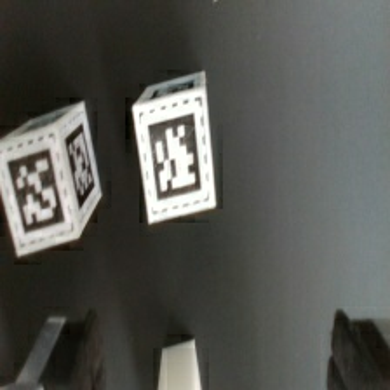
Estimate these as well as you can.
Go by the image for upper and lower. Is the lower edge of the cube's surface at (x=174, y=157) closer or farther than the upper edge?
farther

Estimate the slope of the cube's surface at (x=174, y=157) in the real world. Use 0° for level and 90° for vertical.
1°

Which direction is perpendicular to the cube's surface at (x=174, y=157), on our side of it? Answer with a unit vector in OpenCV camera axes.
x=-0.01, y=0.32, z=-0.95

